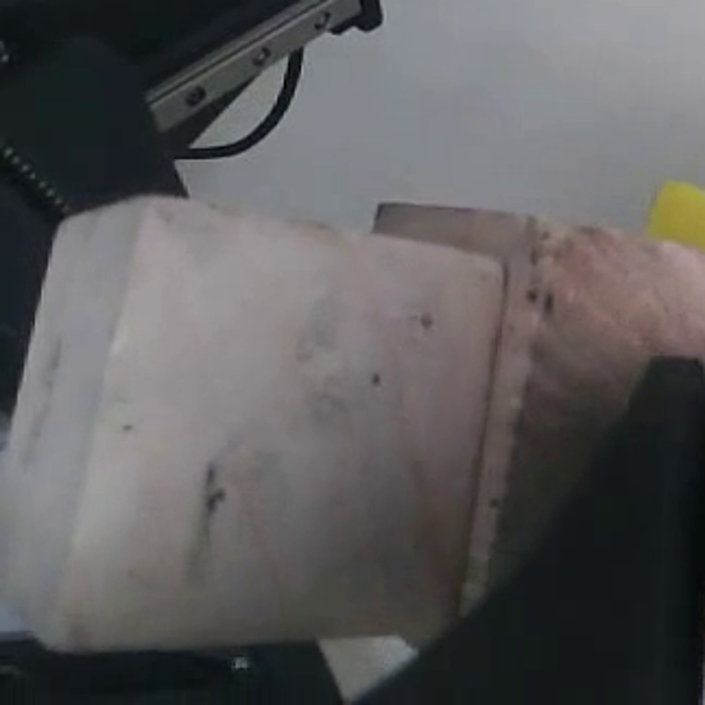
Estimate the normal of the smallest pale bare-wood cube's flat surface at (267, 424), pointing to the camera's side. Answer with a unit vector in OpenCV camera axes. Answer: [0.29, 0.22, -0.93]
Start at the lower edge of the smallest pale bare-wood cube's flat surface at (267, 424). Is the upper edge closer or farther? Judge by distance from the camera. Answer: Closer
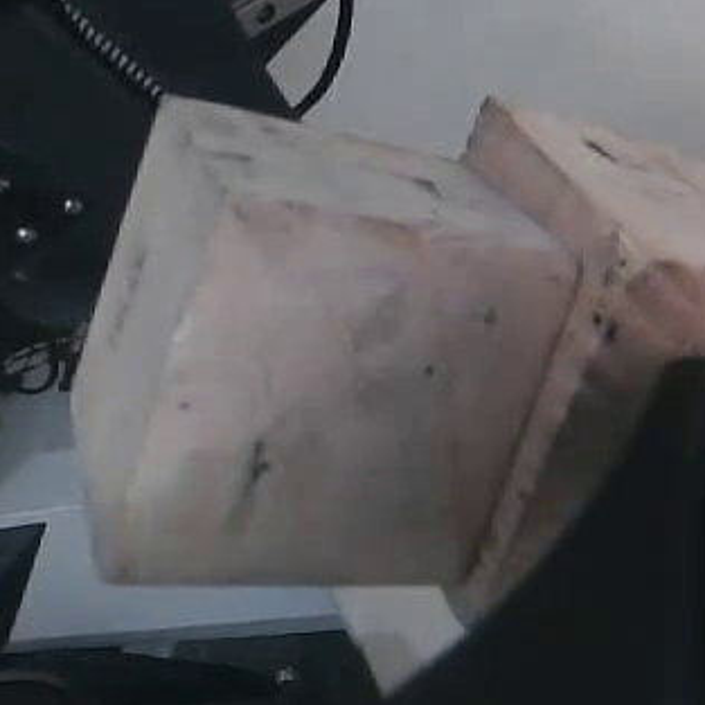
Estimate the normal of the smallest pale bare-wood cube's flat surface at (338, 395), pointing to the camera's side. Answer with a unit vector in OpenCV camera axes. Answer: [0.25, 0.38, -0.89]
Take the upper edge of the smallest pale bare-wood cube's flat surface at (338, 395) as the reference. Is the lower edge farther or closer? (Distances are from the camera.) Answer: Farther
